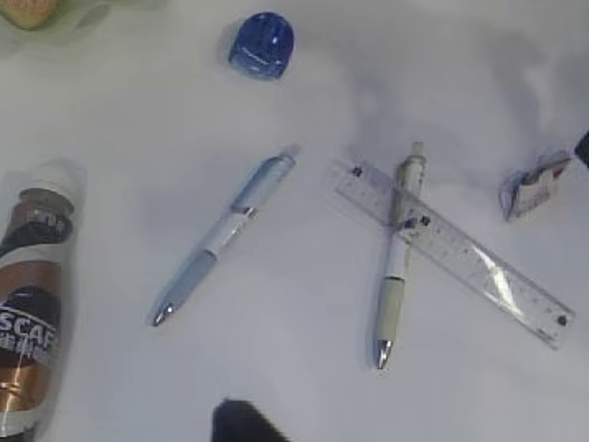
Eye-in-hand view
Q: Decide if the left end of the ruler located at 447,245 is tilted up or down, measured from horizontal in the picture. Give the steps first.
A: Ends: left 337,165; right 569,335
Result: Up
